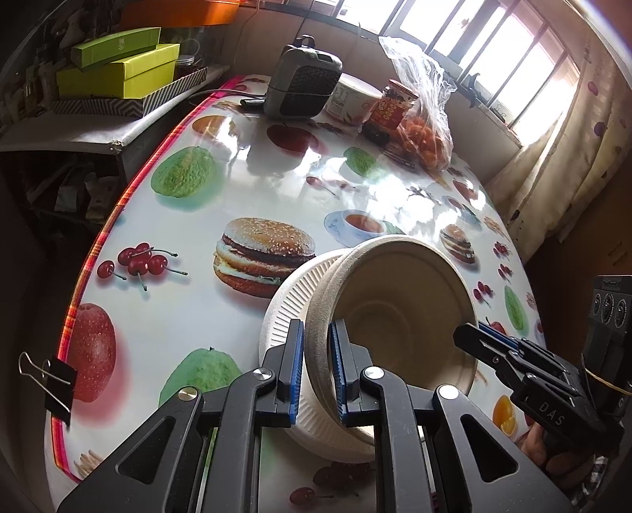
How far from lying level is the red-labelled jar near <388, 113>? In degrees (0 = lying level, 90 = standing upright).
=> 88 degrees
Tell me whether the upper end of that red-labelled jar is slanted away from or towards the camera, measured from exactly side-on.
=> Towards
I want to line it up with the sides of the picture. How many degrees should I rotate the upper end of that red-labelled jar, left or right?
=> Turn it left by 30 degrees
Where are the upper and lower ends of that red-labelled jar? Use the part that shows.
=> <404, 85> and <371, 142>
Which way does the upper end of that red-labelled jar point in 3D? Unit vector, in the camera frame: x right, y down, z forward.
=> (0.33, -0.55, -0.77)
